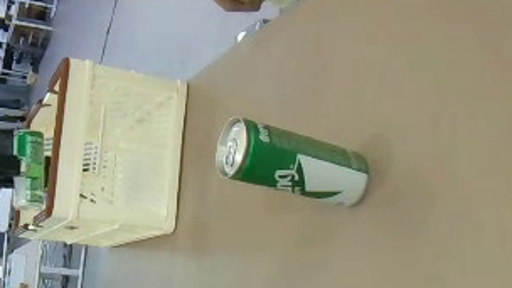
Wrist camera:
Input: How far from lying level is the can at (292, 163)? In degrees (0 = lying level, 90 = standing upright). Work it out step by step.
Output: Ends: right (366, 186); left (218, 143)
Axis, left to right (right, down, forward): x=0.87, y=0.24, z=0.43
Up: x=-0.85, y=-0.21, z=-0.48
Result: 87 degrees
